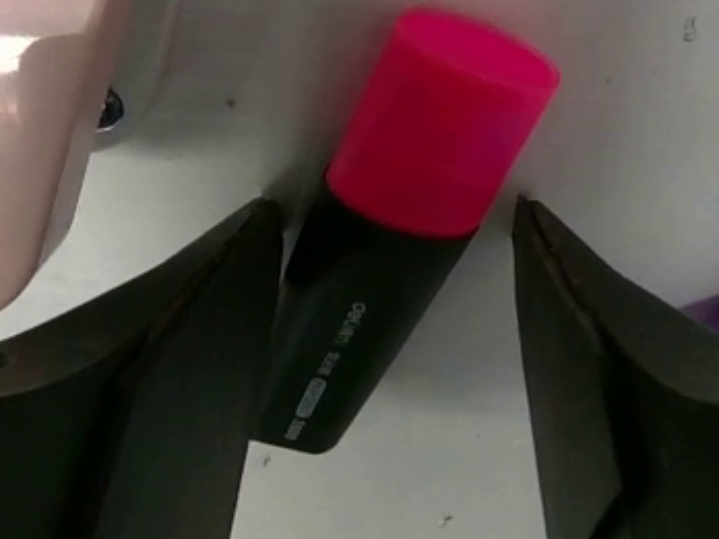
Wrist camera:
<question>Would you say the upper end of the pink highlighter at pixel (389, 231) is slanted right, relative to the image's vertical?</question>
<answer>yes</answer>
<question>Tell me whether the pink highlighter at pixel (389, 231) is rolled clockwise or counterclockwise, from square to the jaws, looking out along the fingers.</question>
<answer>clockwise</answer>
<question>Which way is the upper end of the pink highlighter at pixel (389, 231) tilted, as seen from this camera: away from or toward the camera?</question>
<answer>toward</answer>
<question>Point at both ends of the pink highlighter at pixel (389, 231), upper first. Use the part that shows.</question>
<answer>(491, 27) and (280, 449)</answer>
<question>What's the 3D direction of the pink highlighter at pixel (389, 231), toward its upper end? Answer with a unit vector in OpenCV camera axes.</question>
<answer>[0.31, -0.64, -0.71]</answer>
